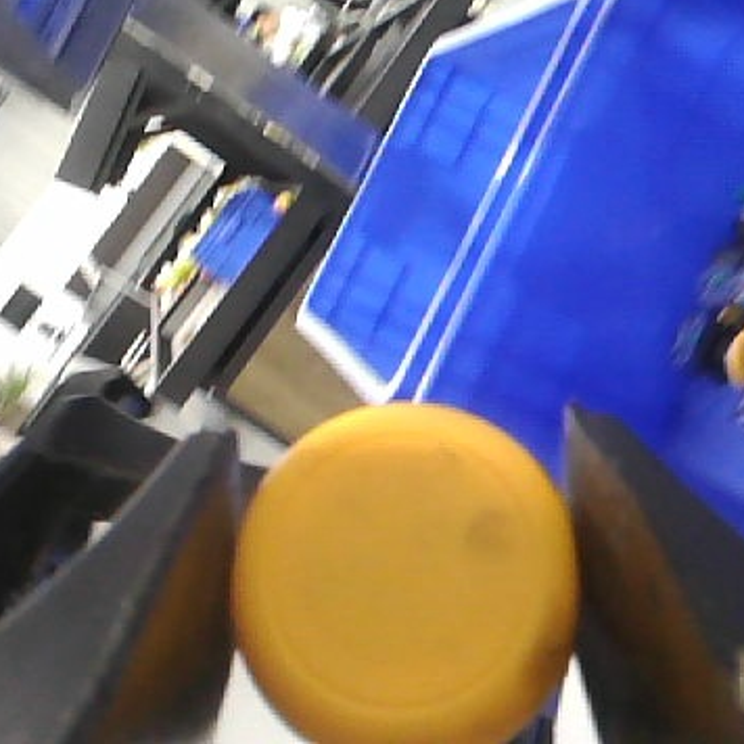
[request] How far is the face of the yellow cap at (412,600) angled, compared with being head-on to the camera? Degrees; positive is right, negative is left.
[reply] 2
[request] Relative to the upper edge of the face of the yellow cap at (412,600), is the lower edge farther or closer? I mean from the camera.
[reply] closer
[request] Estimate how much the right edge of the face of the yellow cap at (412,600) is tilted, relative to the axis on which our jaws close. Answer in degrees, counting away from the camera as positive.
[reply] 2
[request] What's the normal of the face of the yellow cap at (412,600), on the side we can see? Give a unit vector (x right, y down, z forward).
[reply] x=0.01, y=-0.38, z=-0.92
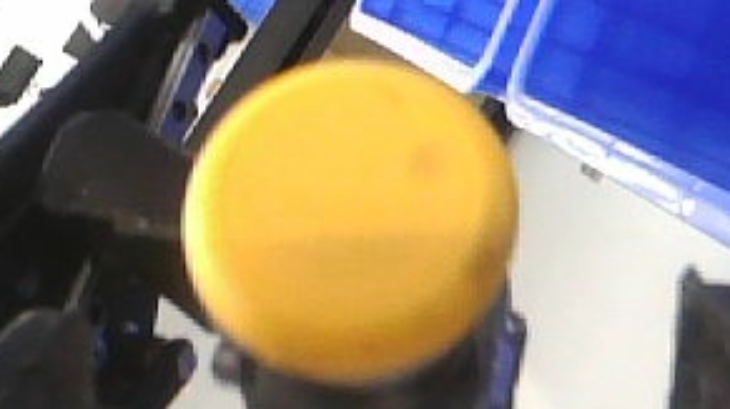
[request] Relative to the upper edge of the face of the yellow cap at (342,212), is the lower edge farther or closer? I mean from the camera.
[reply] closer
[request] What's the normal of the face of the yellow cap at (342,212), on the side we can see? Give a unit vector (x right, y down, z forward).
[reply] x=-0.10, y=-0.45, z=-0.89
